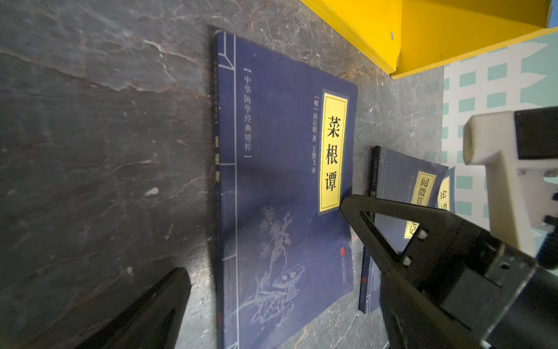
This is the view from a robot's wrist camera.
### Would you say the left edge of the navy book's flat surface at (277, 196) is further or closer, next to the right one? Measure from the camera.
closer

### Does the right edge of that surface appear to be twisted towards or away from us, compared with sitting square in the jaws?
away

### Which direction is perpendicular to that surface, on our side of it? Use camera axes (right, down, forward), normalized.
x=0.61, y=0.06, z=-0.79

